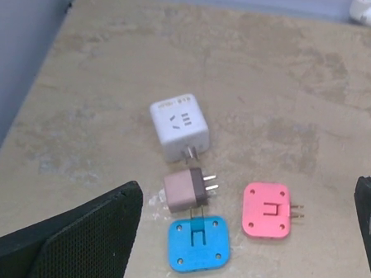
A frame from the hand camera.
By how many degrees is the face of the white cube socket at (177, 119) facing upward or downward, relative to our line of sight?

up by 30°

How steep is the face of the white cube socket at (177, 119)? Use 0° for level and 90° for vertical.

3°

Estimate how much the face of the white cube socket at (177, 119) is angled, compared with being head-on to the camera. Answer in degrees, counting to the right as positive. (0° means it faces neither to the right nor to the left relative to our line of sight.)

-6

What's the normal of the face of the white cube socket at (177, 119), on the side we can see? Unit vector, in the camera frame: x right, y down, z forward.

x=-0.07, y=-0.45, z=-0.89

